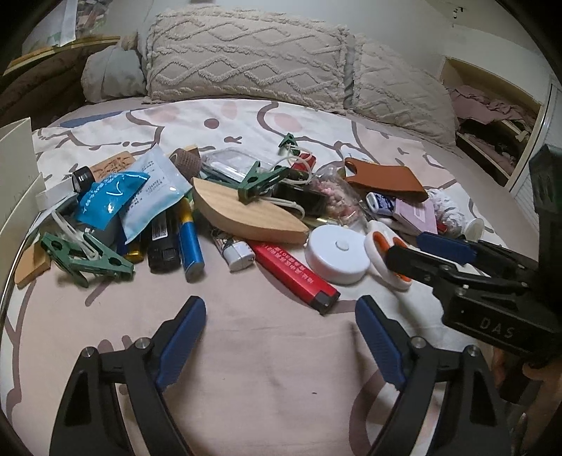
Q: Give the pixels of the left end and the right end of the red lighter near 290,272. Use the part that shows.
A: 249,238 and 332,305
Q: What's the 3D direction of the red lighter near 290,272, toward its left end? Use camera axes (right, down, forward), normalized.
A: [-0.74, -0.53, 0.42]
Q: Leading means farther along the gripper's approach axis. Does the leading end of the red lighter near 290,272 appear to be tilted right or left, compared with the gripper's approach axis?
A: Left
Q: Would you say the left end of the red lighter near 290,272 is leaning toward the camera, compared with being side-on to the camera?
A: No
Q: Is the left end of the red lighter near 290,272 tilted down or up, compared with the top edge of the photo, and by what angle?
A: 39° up
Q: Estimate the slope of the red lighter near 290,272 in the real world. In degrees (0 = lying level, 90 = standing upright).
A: 1°
